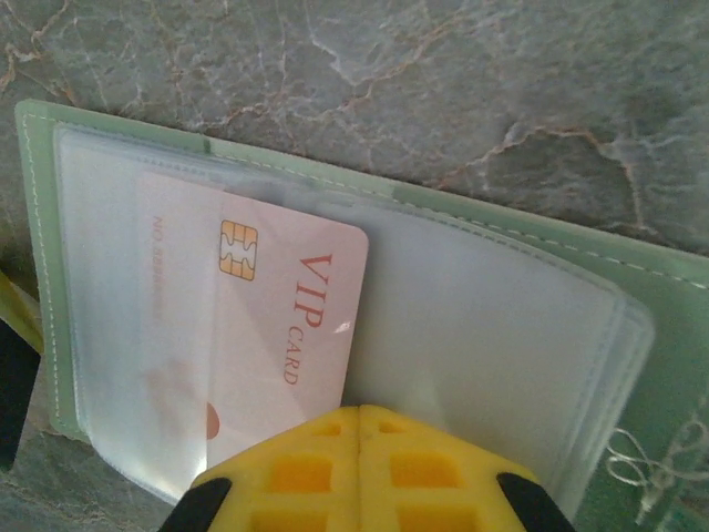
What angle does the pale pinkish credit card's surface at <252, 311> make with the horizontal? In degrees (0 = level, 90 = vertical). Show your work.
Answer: Normal (right, down, forward): x=-0.42, y=0.22, z=-0.88
Up: x=-0.42, y=0.25, z=-0.87
Result: 2 degrees
